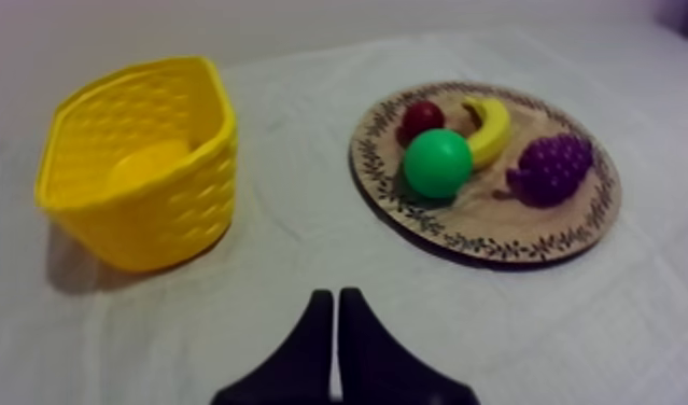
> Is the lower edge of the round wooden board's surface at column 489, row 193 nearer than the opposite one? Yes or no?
Yes.
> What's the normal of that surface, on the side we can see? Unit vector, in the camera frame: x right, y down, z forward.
(-0.06, -0.71, -0.70)
